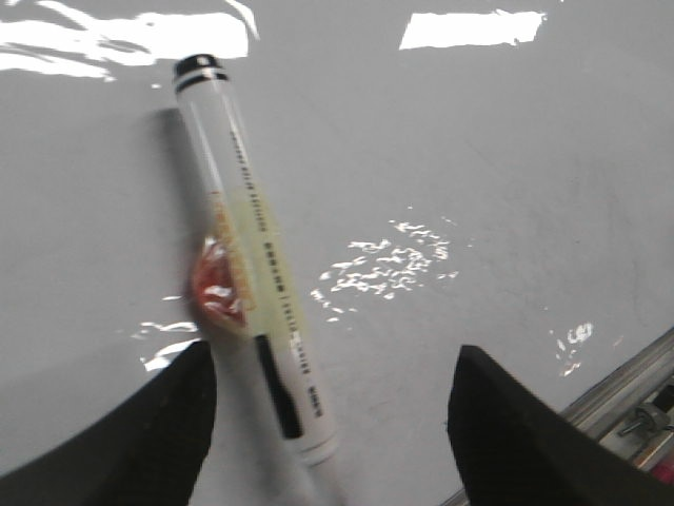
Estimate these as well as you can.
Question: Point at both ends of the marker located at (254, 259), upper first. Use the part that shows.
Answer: (190, 56) and (317, 463)

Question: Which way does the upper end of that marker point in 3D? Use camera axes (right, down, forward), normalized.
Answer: [-0.30, -0.95, -0.01]

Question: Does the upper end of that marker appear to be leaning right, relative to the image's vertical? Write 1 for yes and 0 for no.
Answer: 0

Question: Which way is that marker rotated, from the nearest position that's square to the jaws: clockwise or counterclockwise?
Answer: counterclockwise

